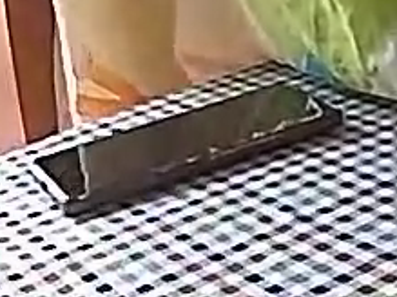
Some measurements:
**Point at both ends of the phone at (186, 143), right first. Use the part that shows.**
(334, 98) and (41, 190)

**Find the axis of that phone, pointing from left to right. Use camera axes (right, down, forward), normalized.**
[0.91, -0.27, 0.31]

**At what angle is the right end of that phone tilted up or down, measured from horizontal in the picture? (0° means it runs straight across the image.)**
17 deg up

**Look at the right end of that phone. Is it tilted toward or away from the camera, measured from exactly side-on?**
Away from the camera

